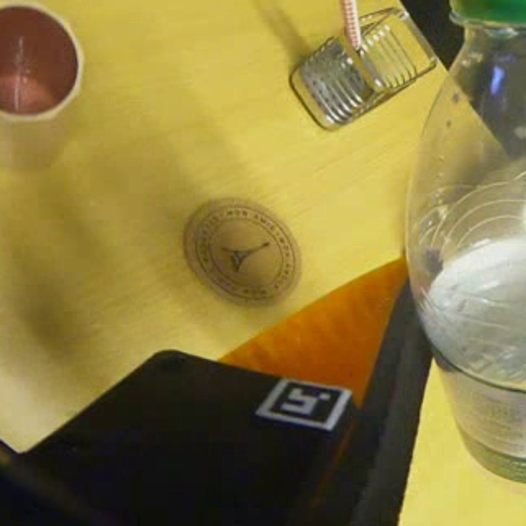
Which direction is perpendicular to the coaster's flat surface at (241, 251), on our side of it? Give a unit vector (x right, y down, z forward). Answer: x=0.41, y=-0.21, z=-0.89
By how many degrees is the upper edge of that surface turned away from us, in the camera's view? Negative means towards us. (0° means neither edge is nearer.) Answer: 14
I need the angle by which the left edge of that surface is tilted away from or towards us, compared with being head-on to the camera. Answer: towards by 23°
